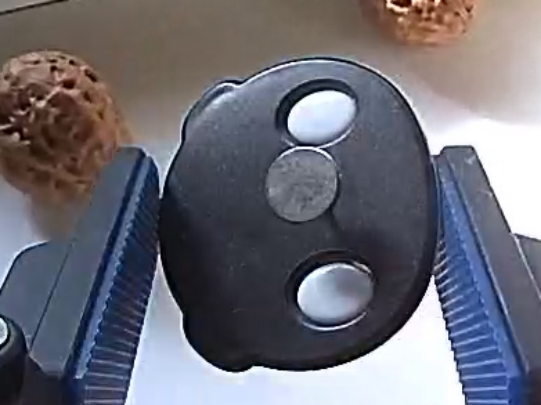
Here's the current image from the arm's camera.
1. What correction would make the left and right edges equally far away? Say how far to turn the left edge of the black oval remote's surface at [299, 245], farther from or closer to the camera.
turn it closer to the camera by 12°
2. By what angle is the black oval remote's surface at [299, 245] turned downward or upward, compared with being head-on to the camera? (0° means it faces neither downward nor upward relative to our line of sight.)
up by 11°
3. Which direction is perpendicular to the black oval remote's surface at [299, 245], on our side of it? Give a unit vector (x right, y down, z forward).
[-0.24, -0.23, -0.94]
